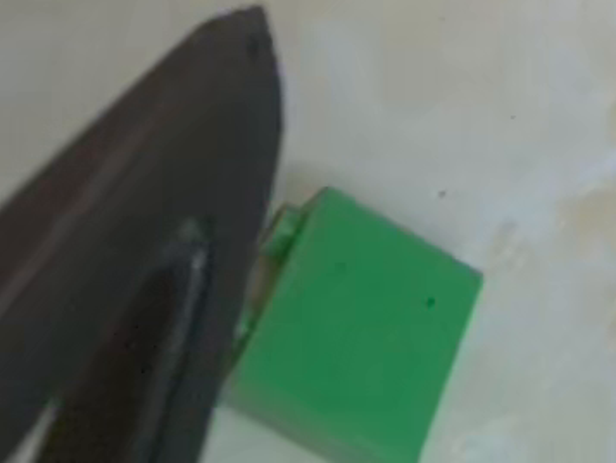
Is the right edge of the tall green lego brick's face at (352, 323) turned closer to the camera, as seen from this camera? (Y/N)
N

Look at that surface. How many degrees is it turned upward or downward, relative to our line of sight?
5 degrees up

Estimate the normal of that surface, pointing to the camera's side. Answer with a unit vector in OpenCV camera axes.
[0.25, -0.13, -0.96]

